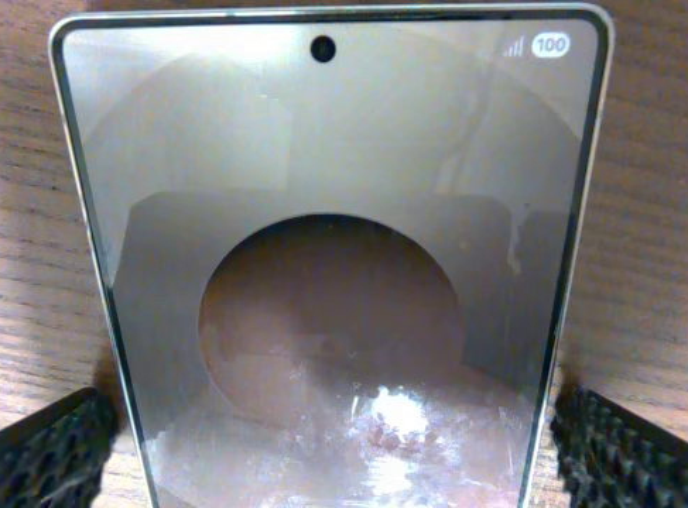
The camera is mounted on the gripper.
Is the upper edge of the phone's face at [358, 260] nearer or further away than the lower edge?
nearer
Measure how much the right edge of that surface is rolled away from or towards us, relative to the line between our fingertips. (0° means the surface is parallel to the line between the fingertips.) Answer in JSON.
{"direction": "none", "degrees": 0}
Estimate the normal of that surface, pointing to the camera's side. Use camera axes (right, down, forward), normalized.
(0.01, 0.36, -0.93)
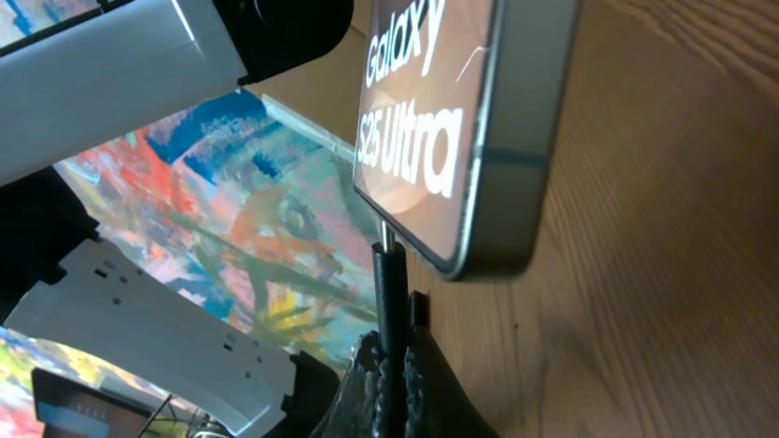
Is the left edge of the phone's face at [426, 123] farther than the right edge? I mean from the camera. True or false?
true
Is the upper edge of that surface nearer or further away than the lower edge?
further away
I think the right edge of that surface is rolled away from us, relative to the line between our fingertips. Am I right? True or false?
false
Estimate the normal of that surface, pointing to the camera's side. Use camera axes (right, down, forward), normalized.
(-0.97, -0.08, -0.25)
